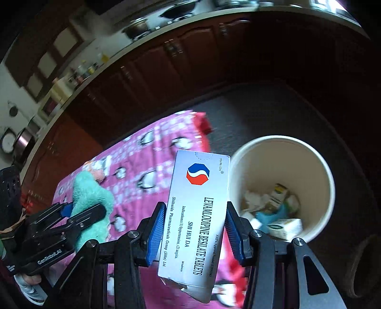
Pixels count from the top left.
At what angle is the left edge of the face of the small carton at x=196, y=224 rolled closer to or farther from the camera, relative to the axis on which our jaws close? farther by 1 deg
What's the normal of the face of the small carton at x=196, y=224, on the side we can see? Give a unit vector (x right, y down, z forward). x=-0.03, y=-0.50, z=-0.86
